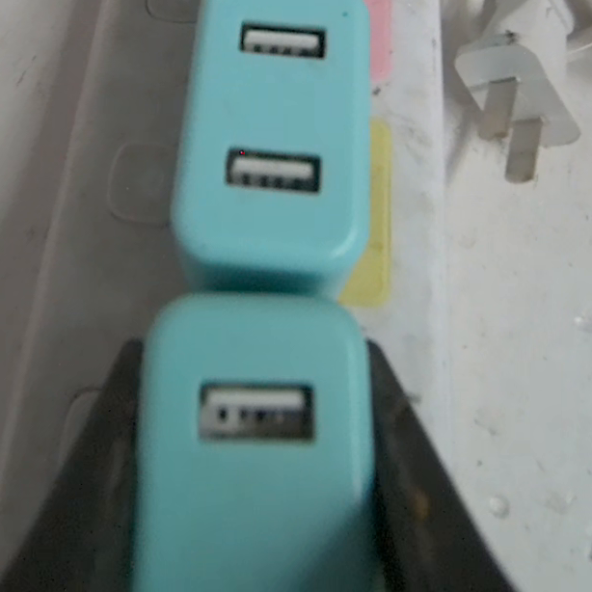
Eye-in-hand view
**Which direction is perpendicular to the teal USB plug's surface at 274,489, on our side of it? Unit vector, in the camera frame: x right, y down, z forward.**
[0.06, -0.04, -1.00]

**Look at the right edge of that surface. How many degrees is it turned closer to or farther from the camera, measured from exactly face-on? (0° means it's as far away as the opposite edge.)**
2° farther.

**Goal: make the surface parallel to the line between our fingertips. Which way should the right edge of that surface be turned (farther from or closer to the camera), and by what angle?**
Turn it 1° farther from the camera.

